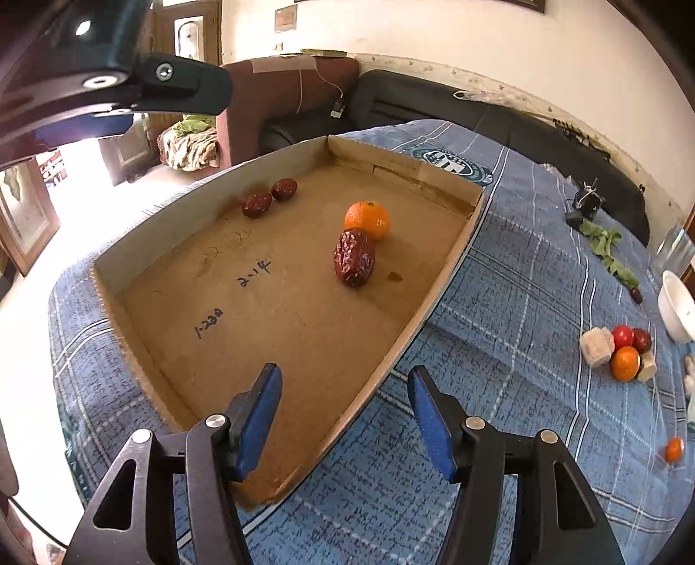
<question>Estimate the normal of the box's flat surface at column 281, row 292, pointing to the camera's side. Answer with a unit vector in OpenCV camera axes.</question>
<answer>x=0.09, y=-0.66, z=-0.74</answer>
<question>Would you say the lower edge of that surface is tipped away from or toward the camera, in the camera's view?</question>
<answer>Toward.</answer>
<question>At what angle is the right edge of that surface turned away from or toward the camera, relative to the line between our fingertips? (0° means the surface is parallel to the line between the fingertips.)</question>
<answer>Away by 4 degrees.</answer>
